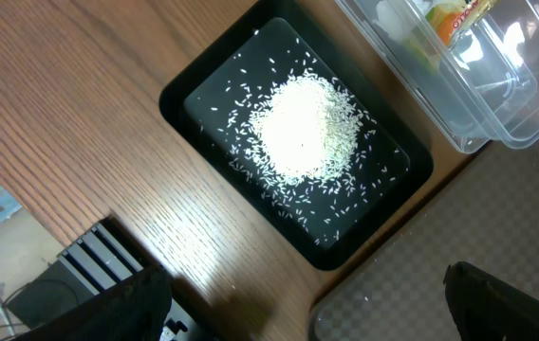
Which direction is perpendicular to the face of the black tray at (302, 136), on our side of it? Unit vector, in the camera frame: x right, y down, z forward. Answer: x=-0.01, y=0.05, z=-1.00
